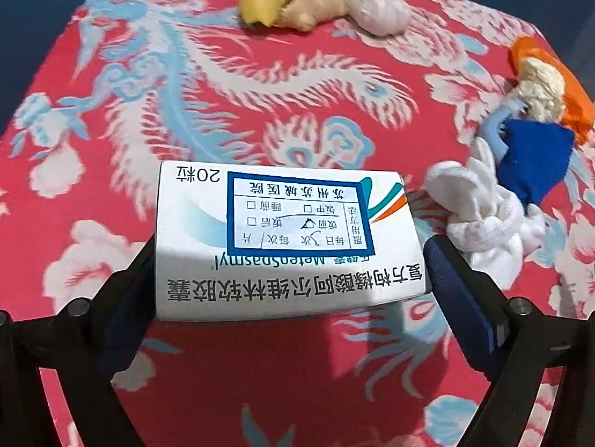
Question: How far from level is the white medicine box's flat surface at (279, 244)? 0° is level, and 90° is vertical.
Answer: 11°

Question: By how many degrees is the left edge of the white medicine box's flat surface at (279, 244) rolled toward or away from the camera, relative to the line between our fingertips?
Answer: 17° toward

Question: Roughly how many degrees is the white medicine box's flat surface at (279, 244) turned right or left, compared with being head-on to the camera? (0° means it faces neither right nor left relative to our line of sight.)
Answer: 15° right

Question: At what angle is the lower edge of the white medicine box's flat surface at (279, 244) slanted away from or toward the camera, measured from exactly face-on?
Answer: 18° toward

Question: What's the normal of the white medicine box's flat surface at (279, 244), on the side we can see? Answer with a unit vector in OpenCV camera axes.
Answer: [0.30, -0.35, -0.89]

